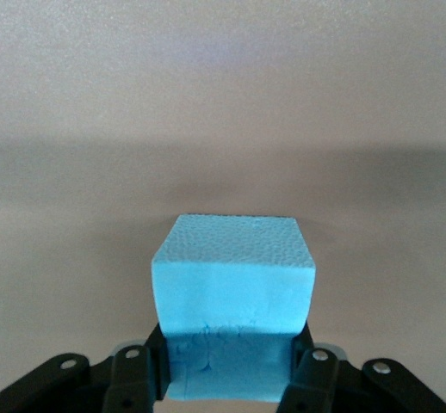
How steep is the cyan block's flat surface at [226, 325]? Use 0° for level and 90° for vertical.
5°
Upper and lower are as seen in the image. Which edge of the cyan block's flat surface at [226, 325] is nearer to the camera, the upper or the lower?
upper
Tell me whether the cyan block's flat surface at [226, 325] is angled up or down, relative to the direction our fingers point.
down
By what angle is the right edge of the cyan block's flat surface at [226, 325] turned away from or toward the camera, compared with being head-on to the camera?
3° toward
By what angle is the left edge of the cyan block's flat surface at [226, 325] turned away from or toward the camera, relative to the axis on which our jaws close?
2° toward
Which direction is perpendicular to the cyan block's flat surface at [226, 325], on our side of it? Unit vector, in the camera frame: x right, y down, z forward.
x=-0.07, y=0.26, z=-0.96
